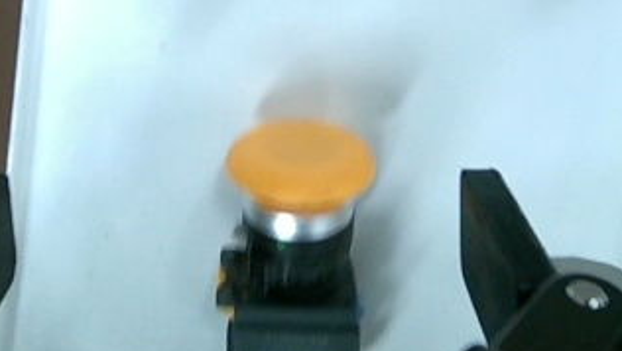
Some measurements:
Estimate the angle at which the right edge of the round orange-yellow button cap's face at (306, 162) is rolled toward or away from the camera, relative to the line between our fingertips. Away by 1°
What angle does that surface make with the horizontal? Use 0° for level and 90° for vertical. 68°
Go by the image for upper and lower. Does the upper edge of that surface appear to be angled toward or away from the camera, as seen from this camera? Away
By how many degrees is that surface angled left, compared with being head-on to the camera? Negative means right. -2
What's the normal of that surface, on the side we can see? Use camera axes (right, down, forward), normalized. (0.03, -0.67, -0.74)
